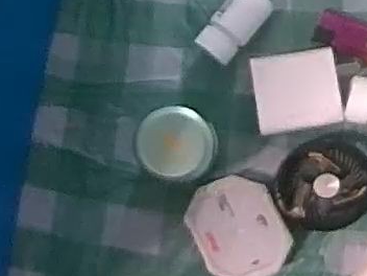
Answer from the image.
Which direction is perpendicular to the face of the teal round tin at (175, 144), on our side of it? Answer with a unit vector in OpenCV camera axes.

x=-0.15, y=-0.09, z=-0.99

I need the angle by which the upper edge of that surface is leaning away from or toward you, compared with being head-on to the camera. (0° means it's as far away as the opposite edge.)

5° away

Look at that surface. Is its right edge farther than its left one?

nope

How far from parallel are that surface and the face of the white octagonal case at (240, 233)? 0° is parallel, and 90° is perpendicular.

3°

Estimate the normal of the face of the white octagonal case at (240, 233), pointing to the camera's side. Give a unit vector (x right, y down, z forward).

x=-0.13, y=-0.03, z=-0.99

